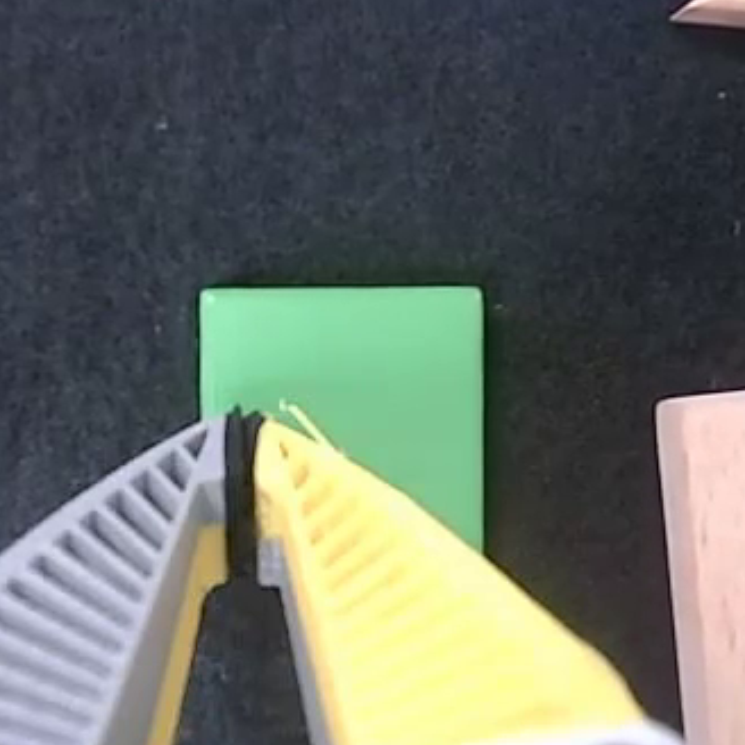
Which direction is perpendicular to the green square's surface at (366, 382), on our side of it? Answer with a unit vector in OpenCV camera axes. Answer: (0.03, 0.16, -0.99)
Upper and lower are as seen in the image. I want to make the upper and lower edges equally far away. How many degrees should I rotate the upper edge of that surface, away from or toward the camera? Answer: turn it 10° away from the camera
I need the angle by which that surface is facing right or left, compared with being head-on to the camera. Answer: 1° right
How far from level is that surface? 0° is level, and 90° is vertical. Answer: 6°
